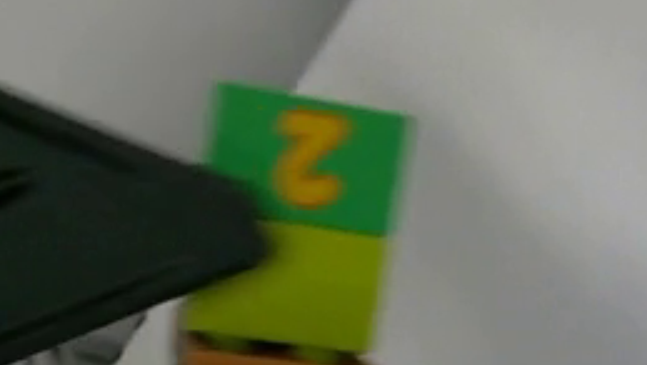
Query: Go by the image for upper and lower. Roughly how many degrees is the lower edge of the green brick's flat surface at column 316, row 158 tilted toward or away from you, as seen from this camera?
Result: Toward me by 12 degrees.
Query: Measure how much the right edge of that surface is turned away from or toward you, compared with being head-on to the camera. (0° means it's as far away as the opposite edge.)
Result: Away from me by 7 degrees.
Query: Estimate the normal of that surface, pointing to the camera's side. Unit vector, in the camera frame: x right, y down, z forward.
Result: (0.13, -0.18, -0.97)
